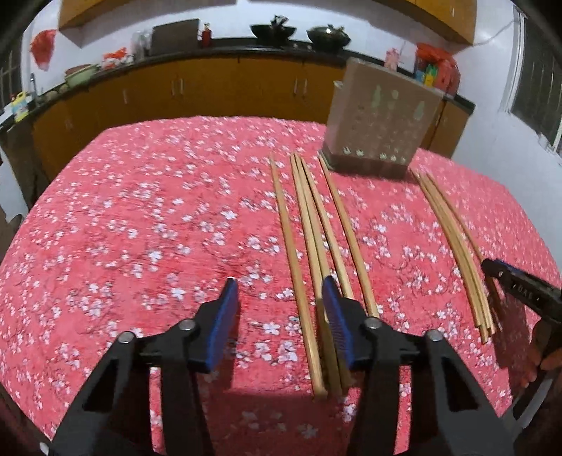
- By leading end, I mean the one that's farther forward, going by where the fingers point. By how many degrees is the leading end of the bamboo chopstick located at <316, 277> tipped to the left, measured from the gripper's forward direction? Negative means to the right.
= 5
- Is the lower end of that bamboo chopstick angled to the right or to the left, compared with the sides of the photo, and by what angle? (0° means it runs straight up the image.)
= 10 degrees to the right.
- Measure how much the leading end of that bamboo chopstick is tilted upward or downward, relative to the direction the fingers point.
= 34 degrees upward.
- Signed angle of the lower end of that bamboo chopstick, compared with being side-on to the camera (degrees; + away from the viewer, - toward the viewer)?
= -37
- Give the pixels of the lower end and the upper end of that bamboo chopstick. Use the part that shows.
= <334, 398> and <291, 154>
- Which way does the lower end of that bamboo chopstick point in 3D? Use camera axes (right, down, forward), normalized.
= x=0.07, y=0.76, z=-0.64
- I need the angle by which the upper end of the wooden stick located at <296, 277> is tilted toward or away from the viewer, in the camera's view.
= 40 degrees away from the viewer.
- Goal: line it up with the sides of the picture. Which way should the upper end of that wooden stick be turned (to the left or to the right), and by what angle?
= Turn it 12 degrees to the right.
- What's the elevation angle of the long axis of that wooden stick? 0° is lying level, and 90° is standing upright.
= 0 degrees.
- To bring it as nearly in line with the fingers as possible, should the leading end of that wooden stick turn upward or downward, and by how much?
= Turn it 33 degrees downward.
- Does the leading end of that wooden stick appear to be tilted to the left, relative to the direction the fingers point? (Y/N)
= Y
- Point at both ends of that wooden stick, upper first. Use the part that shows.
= <271, 154> and <321, 398>
